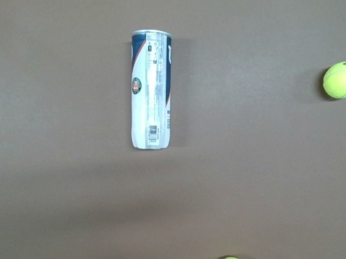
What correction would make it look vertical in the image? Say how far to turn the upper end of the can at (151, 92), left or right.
Turn it 2° left.

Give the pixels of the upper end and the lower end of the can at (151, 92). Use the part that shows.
(153, 29) and (149, 149)

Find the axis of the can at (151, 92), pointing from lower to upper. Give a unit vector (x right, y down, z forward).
(0.06, -1.00, -0.03)

